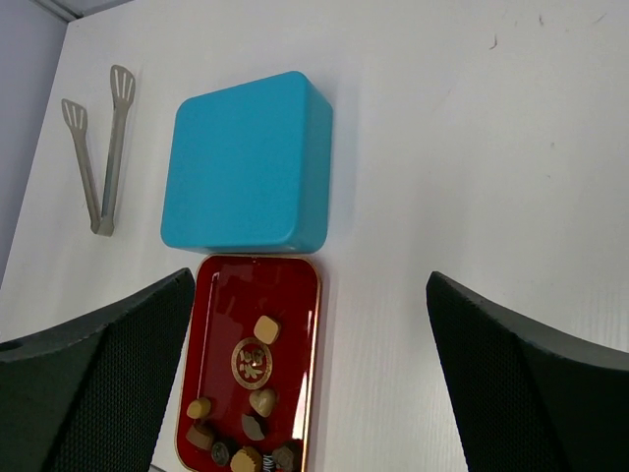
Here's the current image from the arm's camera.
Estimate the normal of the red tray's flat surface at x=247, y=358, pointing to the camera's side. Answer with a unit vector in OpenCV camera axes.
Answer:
(-0.46, -0.19, -0.87)
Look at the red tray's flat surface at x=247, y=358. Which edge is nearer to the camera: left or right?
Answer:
the right edge
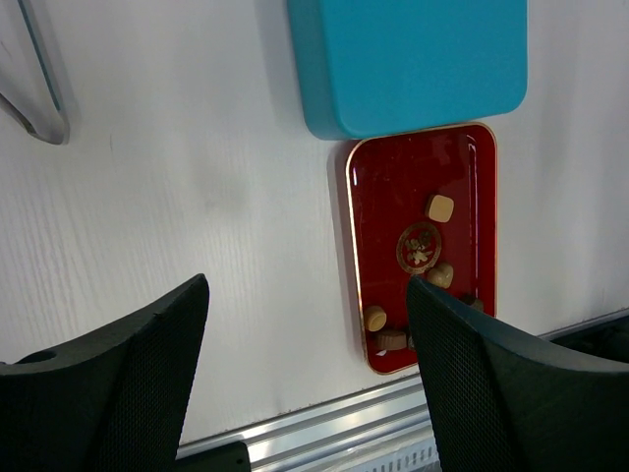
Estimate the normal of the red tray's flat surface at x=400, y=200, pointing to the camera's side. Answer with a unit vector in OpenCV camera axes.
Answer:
(0.34, 0.20, -0.92)
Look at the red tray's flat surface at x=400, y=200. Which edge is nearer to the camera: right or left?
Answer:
the left edge
